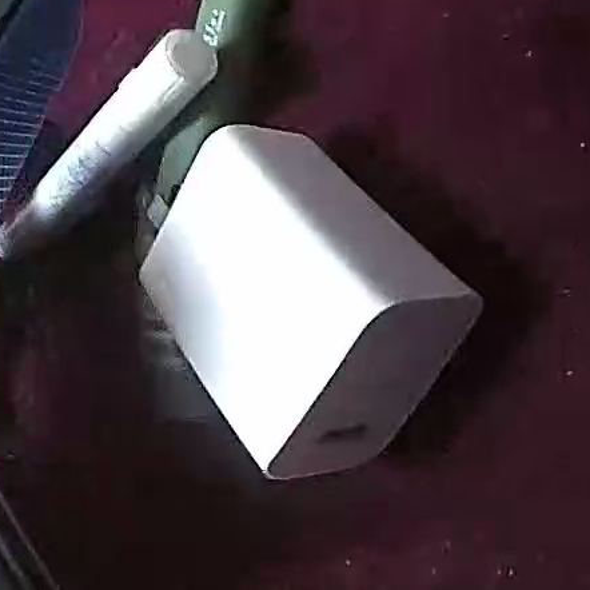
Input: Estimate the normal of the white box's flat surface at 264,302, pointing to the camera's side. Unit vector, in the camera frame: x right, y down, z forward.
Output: [-0.77, 0.03, -0.64]
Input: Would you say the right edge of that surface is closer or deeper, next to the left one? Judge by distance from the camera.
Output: closer
